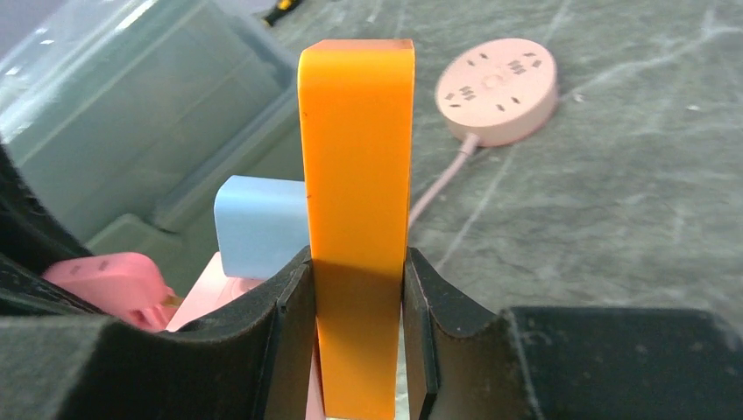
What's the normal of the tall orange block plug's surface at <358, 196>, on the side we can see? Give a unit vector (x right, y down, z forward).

x=-0.05, y=0.49, z=-0.87

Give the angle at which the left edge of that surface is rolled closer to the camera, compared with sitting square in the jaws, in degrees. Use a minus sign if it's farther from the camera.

-1

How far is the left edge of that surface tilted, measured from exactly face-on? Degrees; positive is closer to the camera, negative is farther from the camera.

-5

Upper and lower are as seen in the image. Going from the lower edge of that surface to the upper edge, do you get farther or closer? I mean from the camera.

Closer

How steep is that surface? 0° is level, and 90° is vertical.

62°

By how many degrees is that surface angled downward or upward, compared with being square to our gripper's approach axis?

Up by 21°

